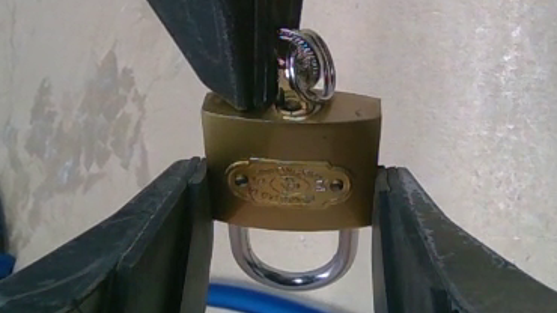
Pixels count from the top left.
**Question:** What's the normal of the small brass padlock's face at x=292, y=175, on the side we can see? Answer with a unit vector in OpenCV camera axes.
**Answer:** x=-0.12, y=0.48, z=-0.87

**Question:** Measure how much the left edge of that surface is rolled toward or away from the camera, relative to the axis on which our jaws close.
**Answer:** away by 4 deg

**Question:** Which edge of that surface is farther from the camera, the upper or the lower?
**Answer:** lower

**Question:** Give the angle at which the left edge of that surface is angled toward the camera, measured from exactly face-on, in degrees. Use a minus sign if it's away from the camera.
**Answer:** -7

